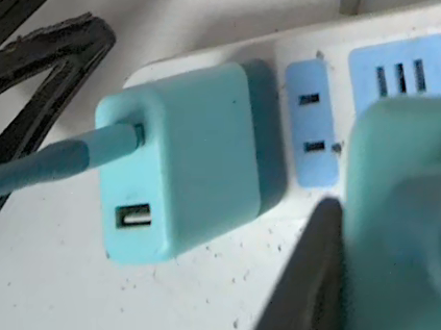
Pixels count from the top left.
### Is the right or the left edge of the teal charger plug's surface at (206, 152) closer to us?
left

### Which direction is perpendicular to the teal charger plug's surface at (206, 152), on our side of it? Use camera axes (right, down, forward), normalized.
x=0.66, y=0.09, z=-0.74

